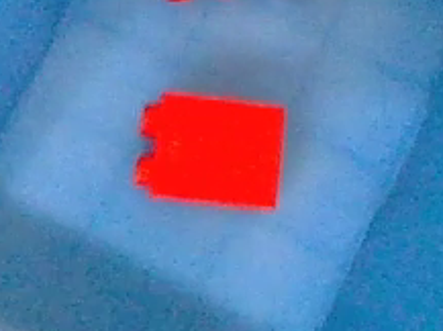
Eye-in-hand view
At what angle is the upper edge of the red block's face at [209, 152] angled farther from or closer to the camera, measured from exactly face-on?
Farther from the camera by 2°
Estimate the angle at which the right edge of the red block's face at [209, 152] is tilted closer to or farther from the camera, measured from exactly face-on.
Farther from the camera by 5°
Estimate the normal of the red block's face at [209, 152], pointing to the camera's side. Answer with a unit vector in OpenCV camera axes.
[0.10, -0.02, -0.99]
